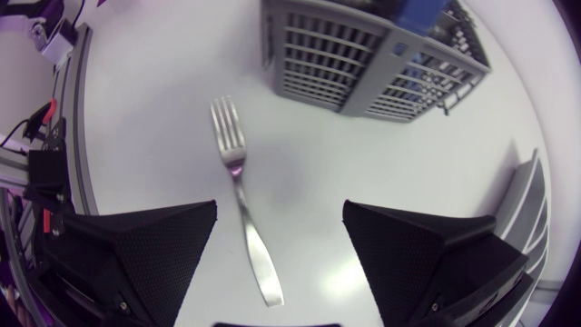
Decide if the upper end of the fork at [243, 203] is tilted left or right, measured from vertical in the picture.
left

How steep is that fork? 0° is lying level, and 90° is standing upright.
0°

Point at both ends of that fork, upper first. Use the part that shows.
[220, 97] and [275, 306]

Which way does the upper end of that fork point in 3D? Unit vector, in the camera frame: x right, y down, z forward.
[-0.27, -0.95, 0.15]

